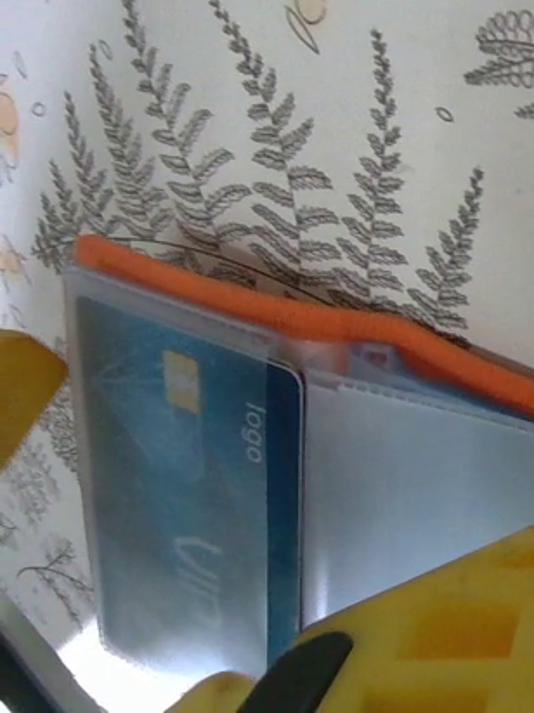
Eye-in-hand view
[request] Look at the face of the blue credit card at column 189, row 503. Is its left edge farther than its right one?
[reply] yes
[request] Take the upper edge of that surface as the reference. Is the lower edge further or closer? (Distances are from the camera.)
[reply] further
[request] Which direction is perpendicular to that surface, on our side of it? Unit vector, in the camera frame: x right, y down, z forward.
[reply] x=-0.70, y=0.32, z=-0.64
